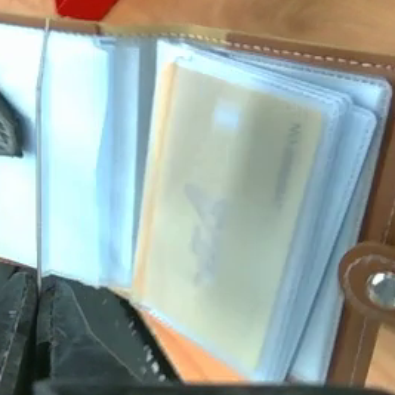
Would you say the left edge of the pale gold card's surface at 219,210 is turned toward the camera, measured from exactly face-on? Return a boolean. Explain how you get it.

Normal (right, down, forward): [-0.57, 0.25, -0.78]
Result: False

